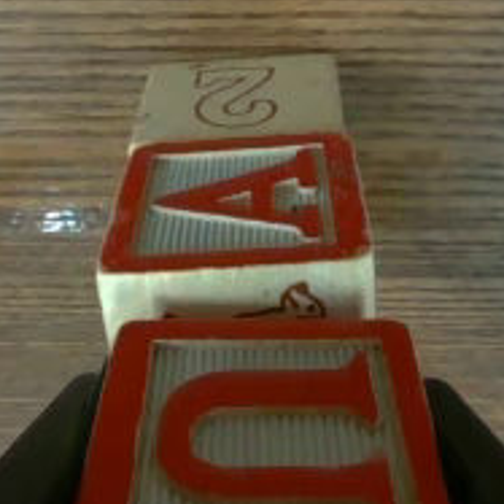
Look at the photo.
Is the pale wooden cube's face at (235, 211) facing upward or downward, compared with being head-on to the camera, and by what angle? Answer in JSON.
{"direction": "up", "degrees": 57}
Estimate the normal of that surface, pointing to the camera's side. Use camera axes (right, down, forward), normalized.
(-0.09, -0.81, -0.57)
